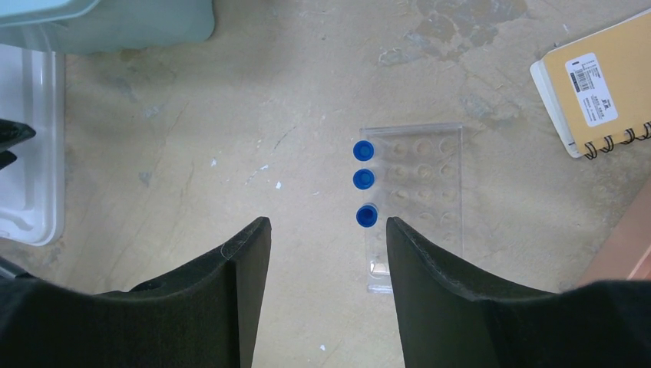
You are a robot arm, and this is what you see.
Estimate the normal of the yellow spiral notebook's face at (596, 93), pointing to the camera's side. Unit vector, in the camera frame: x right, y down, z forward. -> [-0.26, 0.04, -0.96]
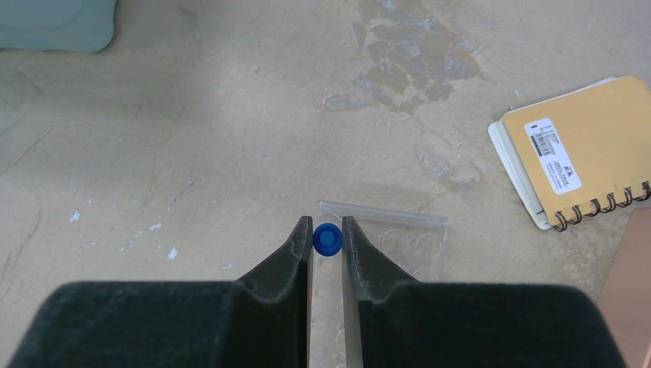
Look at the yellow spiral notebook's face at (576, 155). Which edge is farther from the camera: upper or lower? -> Upper
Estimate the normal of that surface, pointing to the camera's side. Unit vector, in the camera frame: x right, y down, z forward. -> [-0.01, -0.22, -0.97]
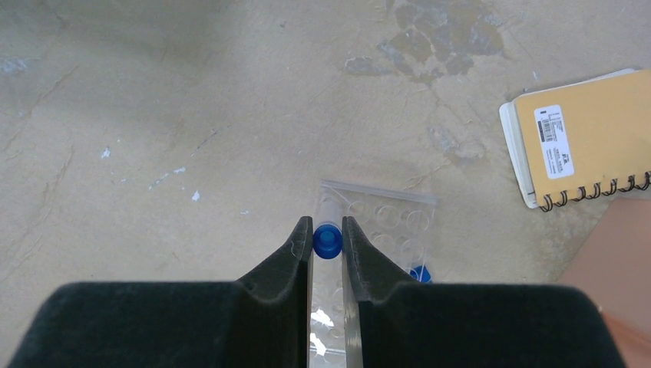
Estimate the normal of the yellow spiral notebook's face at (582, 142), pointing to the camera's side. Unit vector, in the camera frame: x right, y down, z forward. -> [0.01, -0.03, -1.00]
